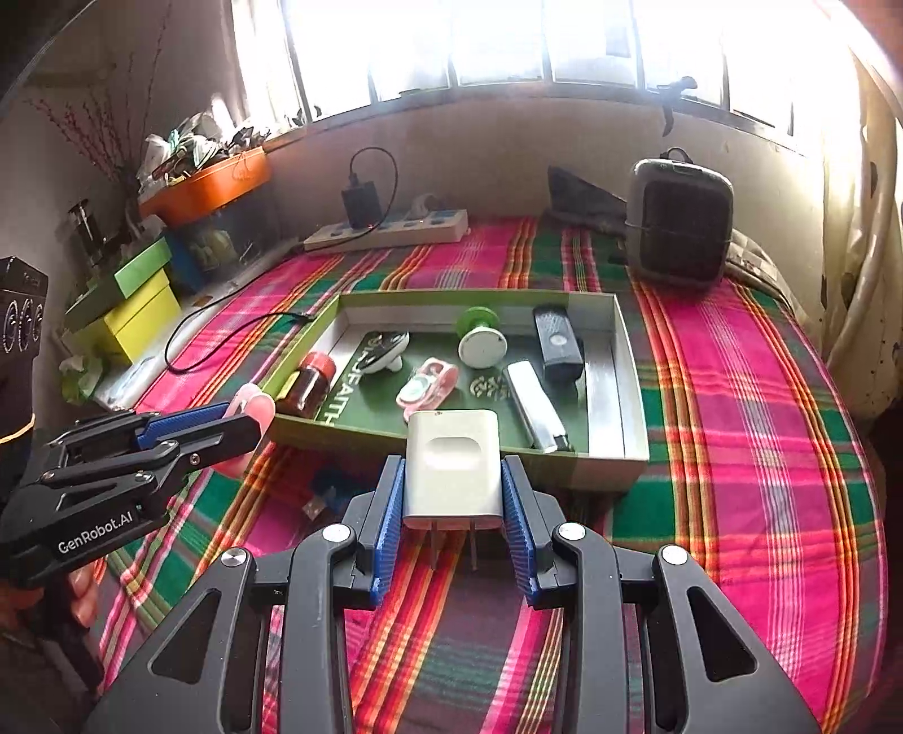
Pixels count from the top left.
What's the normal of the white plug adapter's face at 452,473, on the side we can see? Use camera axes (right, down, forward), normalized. [-0.05, -0.59, -0.81]
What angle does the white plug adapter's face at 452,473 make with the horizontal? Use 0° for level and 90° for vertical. 13 deg
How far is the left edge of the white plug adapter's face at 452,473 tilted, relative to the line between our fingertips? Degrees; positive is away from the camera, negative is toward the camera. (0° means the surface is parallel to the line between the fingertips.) 3
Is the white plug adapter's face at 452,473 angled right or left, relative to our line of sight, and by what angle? Left by 3 deg
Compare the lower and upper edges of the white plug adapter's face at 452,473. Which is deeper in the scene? Upper
